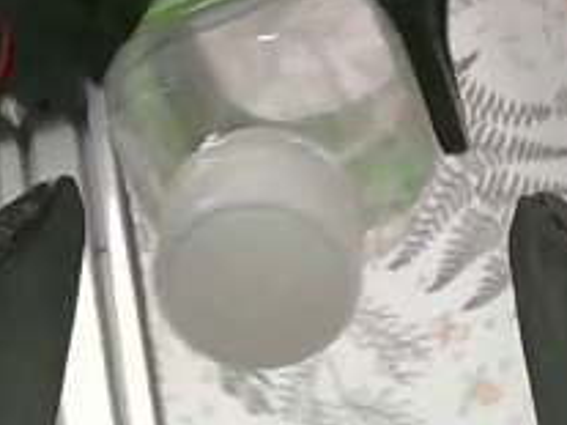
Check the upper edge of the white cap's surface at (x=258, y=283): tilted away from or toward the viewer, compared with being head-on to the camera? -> toward
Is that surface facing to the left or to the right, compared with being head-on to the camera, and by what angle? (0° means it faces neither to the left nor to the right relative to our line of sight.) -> left by 2 degrees
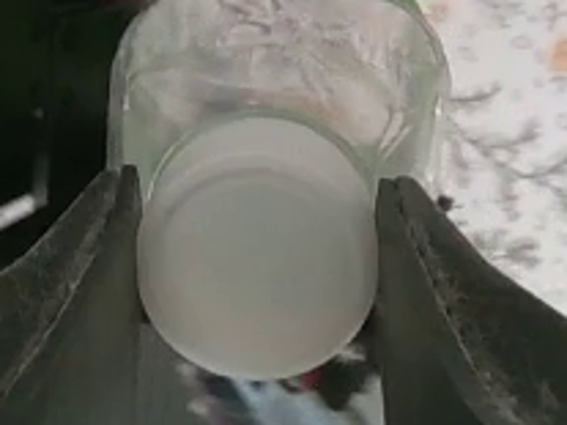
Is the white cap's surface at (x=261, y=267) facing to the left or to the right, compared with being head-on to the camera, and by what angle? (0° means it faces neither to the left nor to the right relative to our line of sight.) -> right by 4 degrees
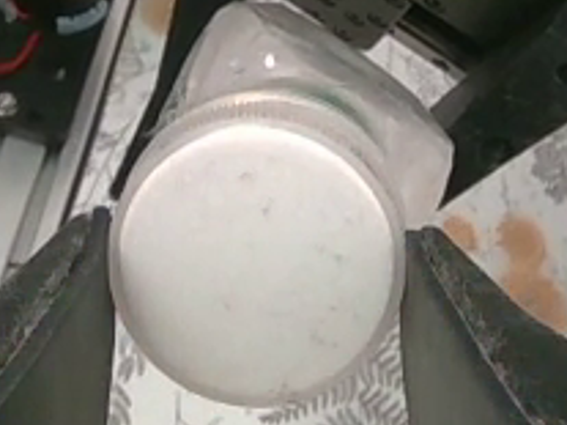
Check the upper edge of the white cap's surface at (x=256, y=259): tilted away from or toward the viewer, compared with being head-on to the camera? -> toward
